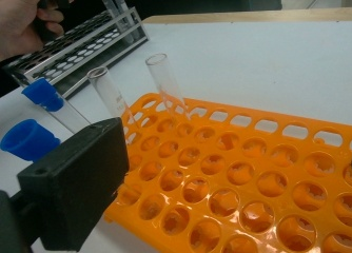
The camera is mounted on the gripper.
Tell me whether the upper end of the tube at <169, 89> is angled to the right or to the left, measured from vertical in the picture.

Left.

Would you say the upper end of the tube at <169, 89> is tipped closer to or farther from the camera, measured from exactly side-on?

Closer.

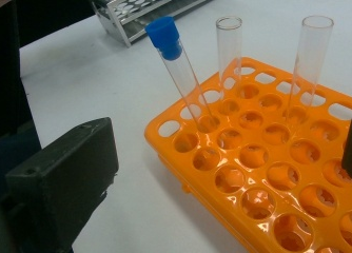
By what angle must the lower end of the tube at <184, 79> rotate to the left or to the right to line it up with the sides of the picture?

Turn it left by 26°.

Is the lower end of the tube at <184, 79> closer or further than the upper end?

Further.

